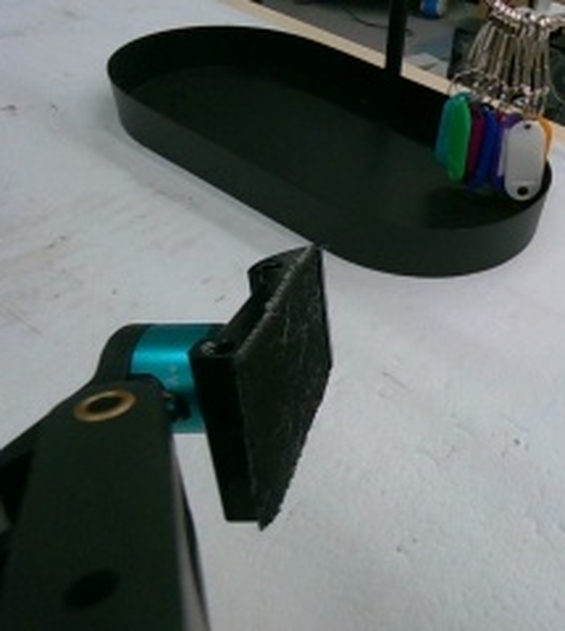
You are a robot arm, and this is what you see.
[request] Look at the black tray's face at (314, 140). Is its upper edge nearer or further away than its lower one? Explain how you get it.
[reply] Normal (right, down, forward): [-0.05, -0.72, -0.69]
Result: Further away.
